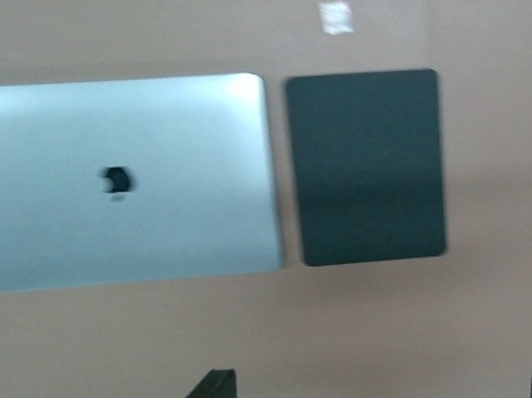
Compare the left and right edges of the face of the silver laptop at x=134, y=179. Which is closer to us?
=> right
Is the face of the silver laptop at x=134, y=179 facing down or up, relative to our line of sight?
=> down
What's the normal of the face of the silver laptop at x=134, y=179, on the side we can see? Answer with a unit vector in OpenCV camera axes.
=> [-0.20, 0.24, -0.95]
